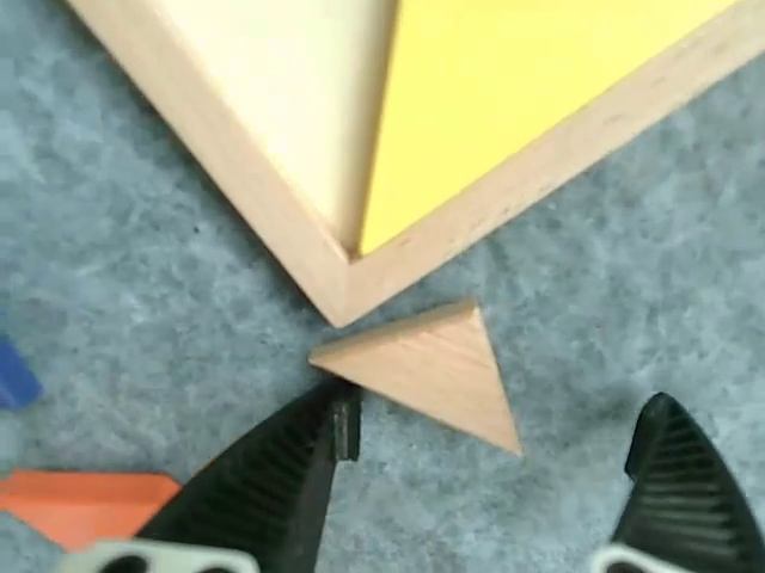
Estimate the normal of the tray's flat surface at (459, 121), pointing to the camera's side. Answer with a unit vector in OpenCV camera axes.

[0.02, 0.36, -0.93]

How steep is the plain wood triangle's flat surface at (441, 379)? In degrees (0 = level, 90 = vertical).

3 deg

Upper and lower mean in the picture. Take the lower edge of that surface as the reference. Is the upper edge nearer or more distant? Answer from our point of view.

nearer

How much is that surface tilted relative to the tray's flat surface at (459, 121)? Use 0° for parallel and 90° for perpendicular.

2 deg

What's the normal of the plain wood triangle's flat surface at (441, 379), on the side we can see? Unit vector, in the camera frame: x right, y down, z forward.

[0.01, 0.39, -0.92]

